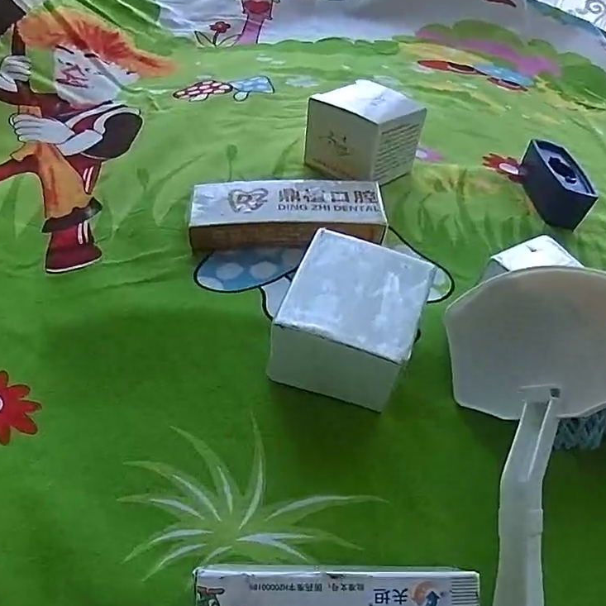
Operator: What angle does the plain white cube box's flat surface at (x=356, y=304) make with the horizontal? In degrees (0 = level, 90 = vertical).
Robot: 4°
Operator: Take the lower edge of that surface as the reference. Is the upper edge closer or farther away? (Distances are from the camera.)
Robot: farther away
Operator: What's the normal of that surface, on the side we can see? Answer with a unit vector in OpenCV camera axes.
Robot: [0.07, -0.60, -0.80]
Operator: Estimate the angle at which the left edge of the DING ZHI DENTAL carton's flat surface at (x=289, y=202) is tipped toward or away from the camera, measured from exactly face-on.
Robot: 4° toward
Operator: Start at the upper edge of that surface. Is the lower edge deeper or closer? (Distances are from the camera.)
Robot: closer
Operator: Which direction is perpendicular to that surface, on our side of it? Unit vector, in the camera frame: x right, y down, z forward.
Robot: [0.06, -0.63, -0.78]
